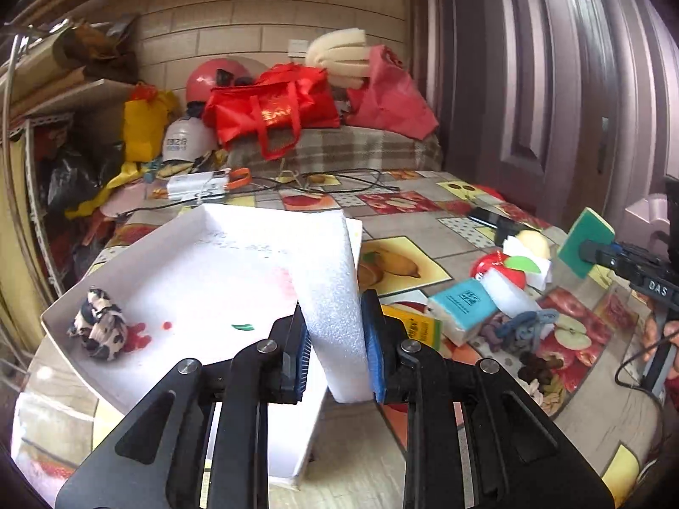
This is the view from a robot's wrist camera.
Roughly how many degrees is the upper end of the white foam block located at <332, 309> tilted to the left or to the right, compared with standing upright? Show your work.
Ends: upper <312, 214>; lower <353, 403>
Axis, lower to upper (right, down, forward): [-0.17, -0.95, -0.27]
Up: [0.07, -0.86, -0.50]
Result: Left by 15 deg
